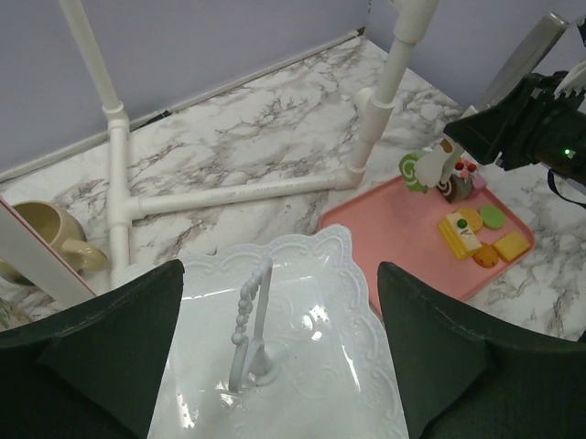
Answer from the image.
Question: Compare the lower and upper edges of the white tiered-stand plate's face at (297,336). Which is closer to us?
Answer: Lower.

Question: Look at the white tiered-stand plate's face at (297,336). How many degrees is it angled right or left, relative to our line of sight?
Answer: 2 deg right.

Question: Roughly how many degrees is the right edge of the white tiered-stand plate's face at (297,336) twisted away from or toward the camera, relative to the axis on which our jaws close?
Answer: 2 deg away.

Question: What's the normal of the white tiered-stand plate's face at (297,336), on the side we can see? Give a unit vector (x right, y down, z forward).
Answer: (0.02, -0.55, -0.84)

